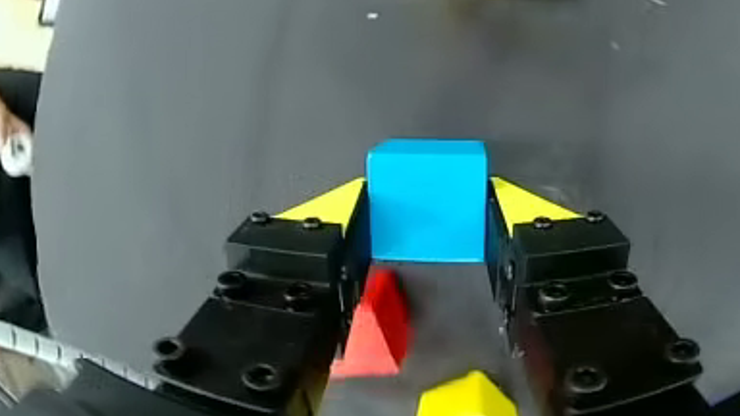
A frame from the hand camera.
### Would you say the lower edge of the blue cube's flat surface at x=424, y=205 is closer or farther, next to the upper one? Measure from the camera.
Farther

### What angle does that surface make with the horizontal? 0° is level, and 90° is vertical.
5°

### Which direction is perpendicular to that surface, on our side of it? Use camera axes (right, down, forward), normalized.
(-0.19, 0.21, -0.96)

